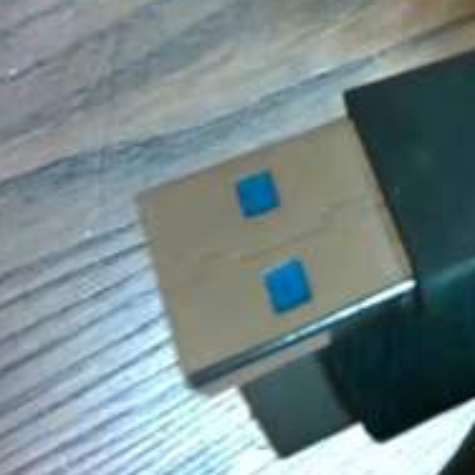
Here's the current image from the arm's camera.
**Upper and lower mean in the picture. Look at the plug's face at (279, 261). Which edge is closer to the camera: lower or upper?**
the lower edge

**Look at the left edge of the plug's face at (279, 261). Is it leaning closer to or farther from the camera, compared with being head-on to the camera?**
farther from the camera

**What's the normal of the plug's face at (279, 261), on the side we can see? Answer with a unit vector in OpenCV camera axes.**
(-0.29, -0.34, -0.89)

